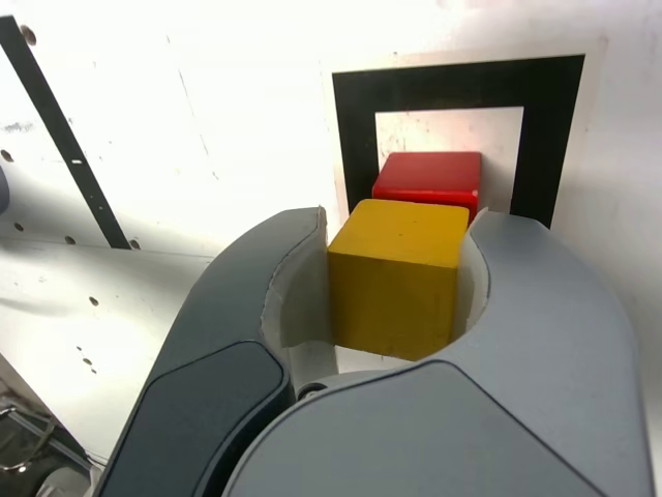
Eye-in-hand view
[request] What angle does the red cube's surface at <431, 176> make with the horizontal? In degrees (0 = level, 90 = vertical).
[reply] 89°.
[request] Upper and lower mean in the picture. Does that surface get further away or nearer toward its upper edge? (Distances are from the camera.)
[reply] Further away.
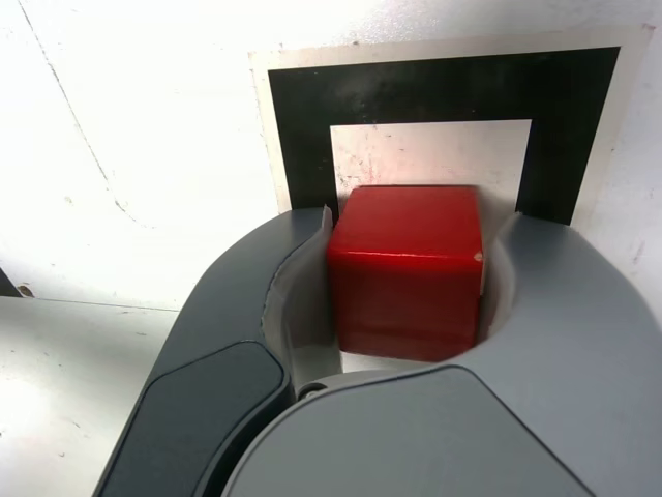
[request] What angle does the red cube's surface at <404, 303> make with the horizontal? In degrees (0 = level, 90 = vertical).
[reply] 5°.
